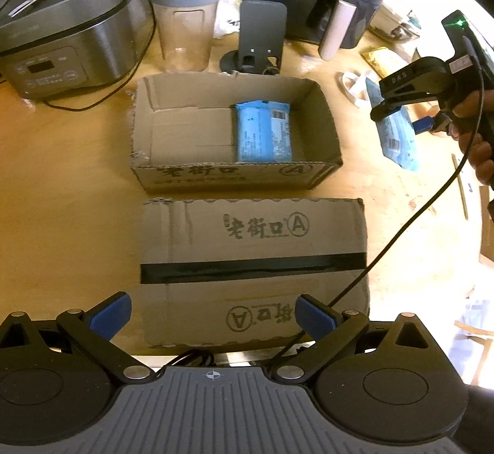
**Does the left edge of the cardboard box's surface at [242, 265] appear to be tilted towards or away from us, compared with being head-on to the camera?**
towards us

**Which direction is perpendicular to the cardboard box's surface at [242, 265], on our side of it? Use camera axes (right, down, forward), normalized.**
(0.20, -0.19, -0.96)

